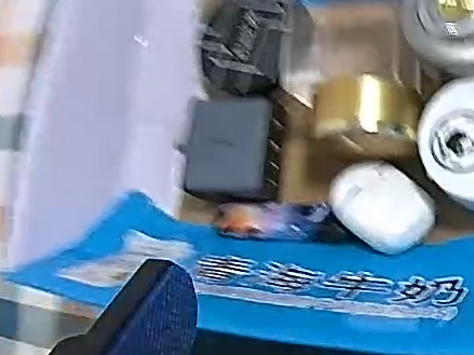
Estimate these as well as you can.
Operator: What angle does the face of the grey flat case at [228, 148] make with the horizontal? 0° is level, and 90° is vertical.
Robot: 0°.
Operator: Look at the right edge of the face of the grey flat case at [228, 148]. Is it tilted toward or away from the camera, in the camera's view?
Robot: Toward.
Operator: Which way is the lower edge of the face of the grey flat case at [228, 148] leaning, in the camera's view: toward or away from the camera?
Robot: Toward.
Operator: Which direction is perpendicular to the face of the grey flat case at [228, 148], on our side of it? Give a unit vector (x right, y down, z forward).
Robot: (-0.45, -0.24, -0.86)
